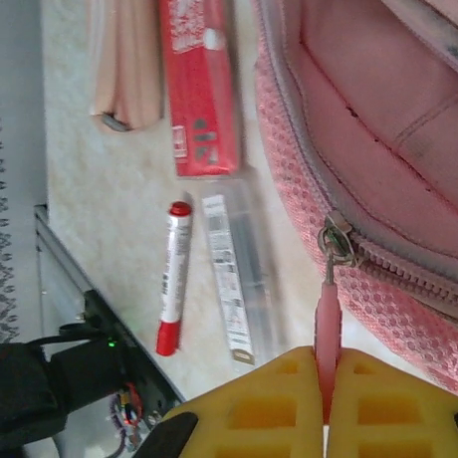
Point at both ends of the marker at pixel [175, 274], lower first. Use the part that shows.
[168, 355] and [183, 197]

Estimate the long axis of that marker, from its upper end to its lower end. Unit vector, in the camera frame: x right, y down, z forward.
[-0.13, 0.89, 0.43]

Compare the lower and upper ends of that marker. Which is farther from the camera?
Lower

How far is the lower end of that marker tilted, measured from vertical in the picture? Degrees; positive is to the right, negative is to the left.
-5

